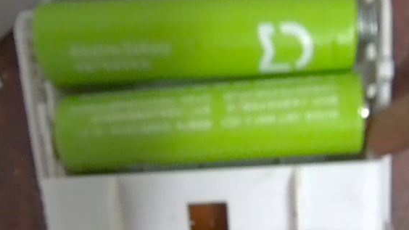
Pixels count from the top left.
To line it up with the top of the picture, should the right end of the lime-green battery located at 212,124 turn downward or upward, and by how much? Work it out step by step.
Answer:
Ends: right 366,111; left 53,138
Result: turn it down by 5°
